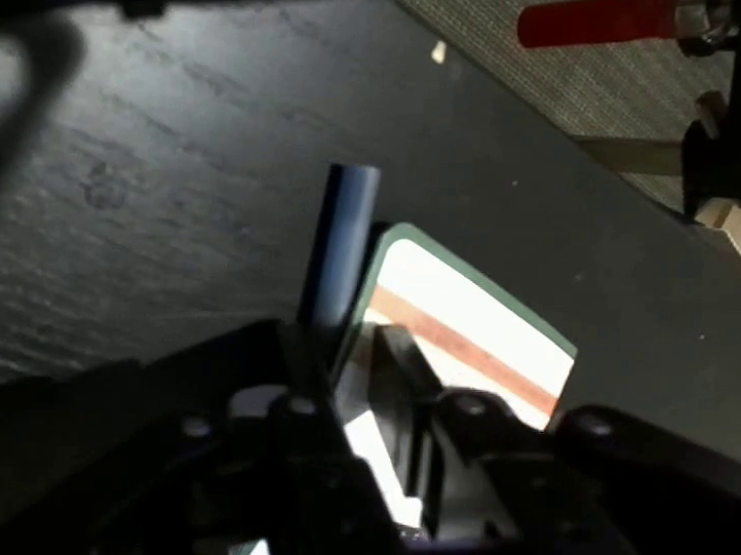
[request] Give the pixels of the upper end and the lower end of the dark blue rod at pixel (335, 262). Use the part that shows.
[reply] (357, 163) and (314, 359)
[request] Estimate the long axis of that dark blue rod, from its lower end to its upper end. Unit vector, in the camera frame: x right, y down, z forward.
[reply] (0.22, -0.96, -0.20)
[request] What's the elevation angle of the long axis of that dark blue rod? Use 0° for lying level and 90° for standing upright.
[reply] 2 deg
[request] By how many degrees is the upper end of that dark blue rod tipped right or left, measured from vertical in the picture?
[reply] right by 13 deg
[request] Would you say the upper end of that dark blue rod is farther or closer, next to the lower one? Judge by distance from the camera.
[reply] closer
